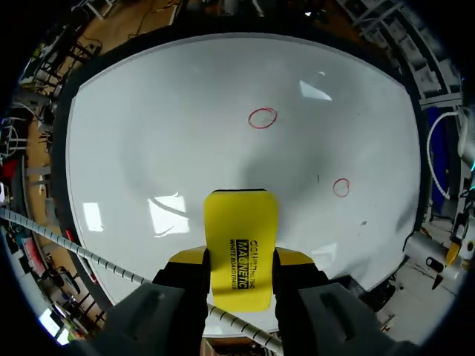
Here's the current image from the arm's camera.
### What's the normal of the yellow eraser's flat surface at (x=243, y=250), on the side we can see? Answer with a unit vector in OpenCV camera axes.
[-0.04, -0.01, -1.00]

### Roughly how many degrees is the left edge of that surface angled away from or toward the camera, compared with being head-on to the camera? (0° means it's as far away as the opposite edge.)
Away from the camera by 1°

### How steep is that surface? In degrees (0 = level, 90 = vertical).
7°

